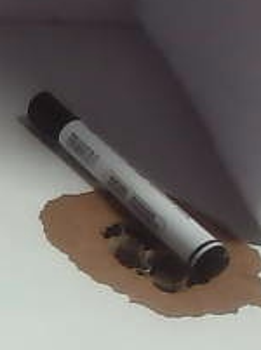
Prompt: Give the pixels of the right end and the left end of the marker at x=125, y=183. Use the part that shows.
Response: x=223, y=268 and x=31, y=100

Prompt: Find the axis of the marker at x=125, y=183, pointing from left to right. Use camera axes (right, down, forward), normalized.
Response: [0.59, 0.53, -0.62]

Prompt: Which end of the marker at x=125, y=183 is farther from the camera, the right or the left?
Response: Left

